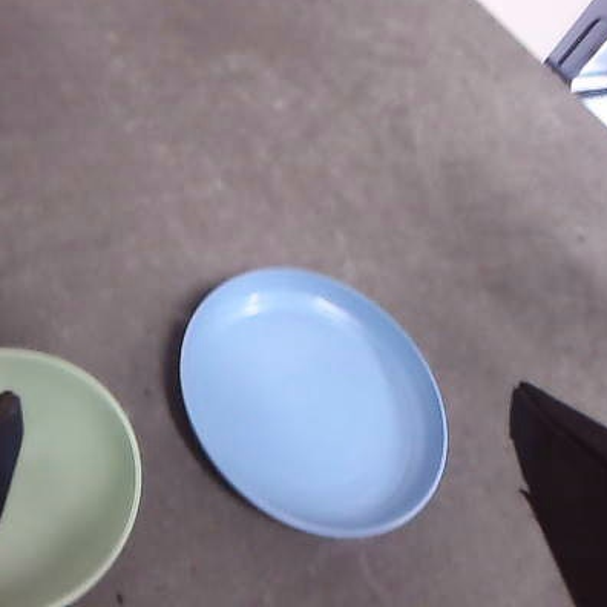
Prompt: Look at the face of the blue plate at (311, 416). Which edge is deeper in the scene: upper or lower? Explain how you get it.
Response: Normal (right, down, forward): [0.40, -0.56, -0.72]
Result: Upper.

